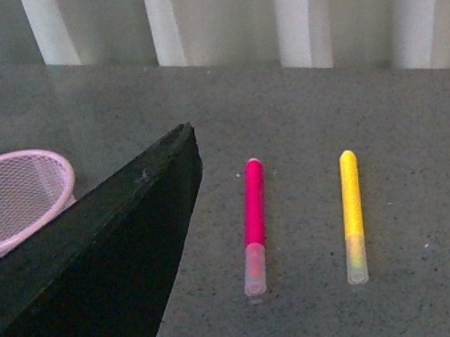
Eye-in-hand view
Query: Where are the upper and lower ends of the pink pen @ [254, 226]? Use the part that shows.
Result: [253, 159] and [256, 298]
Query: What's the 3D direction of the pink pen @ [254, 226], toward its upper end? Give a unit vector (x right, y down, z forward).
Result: x=0.01, y=-0.70, z=0.71
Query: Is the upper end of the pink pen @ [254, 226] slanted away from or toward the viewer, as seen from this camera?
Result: Away from the viewer
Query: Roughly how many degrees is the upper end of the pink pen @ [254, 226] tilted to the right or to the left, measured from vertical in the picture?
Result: To the left by 1 deg
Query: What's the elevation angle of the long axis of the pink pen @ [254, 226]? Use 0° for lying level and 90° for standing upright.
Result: 2 deg
